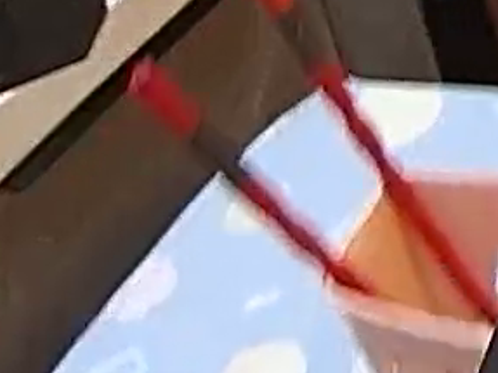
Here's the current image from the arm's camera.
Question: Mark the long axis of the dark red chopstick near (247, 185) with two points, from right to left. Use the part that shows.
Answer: (370, 300) and (131, 64)

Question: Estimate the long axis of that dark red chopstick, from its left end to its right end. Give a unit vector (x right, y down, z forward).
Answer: (0.67, 0.63, 0.39)

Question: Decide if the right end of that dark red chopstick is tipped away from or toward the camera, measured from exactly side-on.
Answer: Away from the camera

